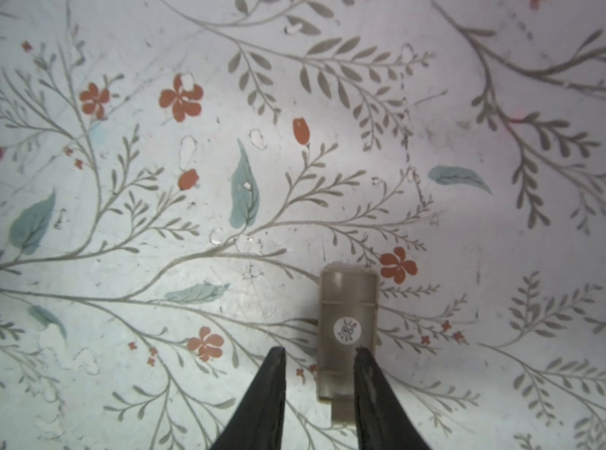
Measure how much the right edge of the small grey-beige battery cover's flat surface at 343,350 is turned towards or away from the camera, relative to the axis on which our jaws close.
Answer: 2 deg away
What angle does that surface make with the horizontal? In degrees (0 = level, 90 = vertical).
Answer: 8 deg
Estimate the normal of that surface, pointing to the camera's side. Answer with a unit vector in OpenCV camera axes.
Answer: x=-0.02, y=0.07, z=-1.00
